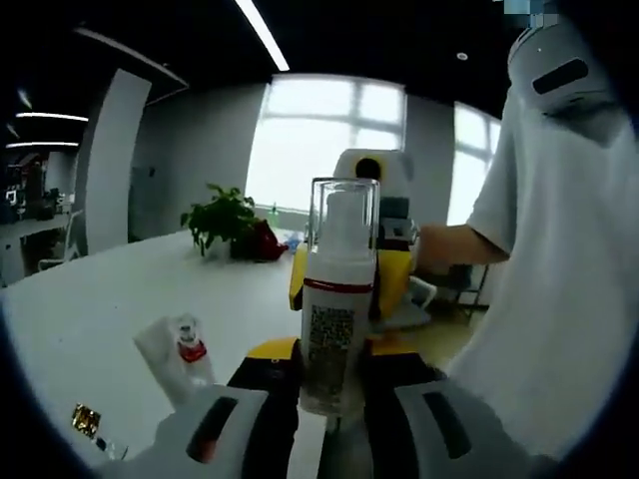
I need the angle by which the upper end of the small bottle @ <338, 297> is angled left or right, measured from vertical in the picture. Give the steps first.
Ends: upper <346, 177>; lower <326, 414>
Result: 5° right

